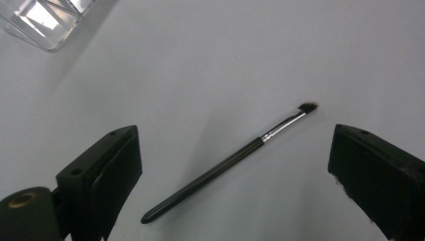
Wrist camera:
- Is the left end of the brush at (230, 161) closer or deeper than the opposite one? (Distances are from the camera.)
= closer
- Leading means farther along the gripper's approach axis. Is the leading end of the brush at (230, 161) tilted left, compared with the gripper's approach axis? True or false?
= false
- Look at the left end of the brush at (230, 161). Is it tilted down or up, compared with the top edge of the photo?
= down
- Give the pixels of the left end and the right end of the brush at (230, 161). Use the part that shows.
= (141, 222) and (315, 103)
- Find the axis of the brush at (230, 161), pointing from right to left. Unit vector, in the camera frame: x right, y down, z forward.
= (-0.83, 0.53, -0.16)
